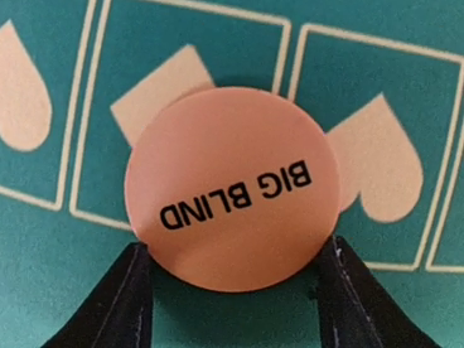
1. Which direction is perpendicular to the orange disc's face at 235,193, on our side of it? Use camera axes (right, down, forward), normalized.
[-0.05, 0.25, -0.97]
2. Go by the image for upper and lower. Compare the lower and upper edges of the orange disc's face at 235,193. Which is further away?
the lower edge
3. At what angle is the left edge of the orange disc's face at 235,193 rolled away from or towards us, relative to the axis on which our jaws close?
3° away from us
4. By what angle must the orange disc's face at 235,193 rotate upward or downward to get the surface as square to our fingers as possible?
turn it 29° downward
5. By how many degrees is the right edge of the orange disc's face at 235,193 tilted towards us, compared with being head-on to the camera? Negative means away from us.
3
